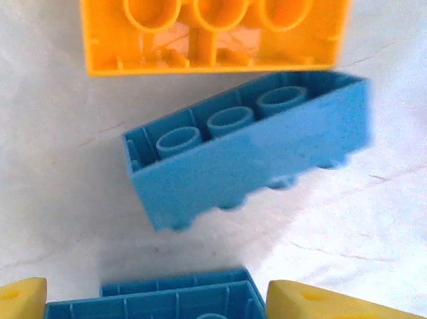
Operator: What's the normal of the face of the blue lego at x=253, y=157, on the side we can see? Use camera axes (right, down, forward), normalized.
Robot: (0.29, 0.39, -0.87)
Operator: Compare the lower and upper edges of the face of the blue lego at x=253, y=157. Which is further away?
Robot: The lower edge.
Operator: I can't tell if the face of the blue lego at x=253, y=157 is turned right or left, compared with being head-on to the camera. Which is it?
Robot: Right.
